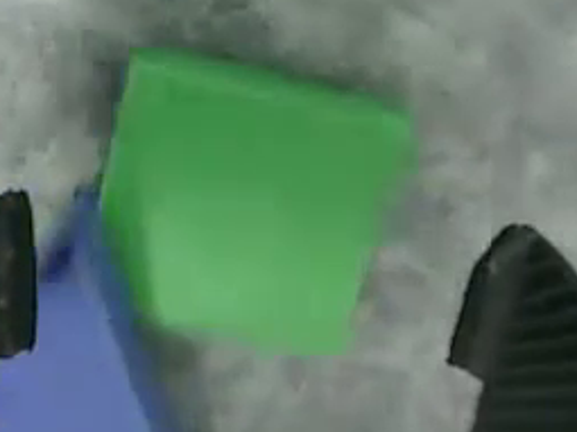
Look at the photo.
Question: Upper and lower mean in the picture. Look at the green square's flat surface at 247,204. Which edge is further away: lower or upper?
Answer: Lower

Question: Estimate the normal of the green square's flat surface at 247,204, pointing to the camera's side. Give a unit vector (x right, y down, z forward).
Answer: [0.13, 0.43, -0.89]

